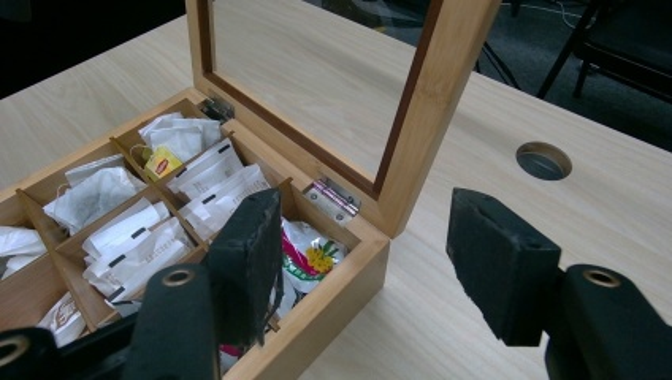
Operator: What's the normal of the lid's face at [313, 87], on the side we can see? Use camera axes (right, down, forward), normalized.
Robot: x=-0.64, y=0.27, z=-0.72
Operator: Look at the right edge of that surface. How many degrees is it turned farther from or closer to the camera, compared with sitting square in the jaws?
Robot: 40° closer
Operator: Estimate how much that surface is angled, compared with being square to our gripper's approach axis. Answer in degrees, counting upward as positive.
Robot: -3
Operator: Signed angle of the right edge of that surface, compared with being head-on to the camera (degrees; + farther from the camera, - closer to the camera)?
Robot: -43
